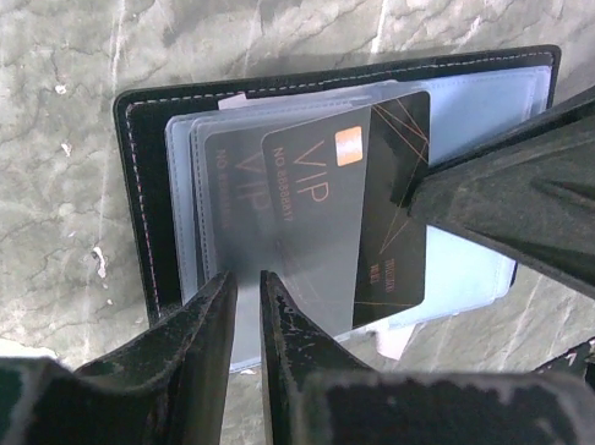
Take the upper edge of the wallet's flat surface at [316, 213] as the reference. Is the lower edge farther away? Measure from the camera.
yes

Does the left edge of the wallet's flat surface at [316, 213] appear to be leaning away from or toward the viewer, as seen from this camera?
toward the viewer

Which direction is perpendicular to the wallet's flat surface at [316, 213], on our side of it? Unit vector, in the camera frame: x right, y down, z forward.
x=0.37, y=0.45, z=-0.81

